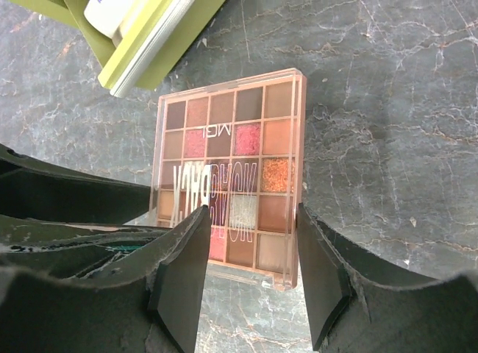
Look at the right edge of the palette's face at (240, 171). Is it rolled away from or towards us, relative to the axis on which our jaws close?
towards
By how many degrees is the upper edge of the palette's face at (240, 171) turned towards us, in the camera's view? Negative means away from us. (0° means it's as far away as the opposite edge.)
-7
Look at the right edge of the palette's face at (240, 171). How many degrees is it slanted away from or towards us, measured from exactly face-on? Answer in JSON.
{"direction": "towards", "degrees": 37}
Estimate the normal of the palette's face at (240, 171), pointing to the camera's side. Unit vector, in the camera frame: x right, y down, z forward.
(-0.60, -0.09, -0.80)
